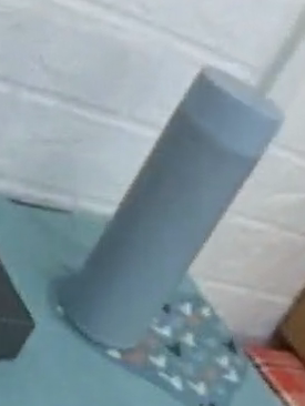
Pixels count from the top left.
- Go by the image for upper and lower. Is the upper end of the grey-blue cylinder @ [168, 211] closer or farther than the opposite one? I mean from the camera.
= closer
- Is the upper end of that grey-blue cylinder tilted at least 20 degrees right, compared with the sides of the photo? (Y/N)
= Y
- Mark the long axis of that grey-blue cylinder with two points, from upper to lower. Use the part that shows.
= [244, 83] and [92, 339]
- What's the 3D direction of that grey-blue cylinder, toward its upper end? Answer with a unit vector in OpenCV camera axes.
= x=0.47, y=-0.81, z=-0.34
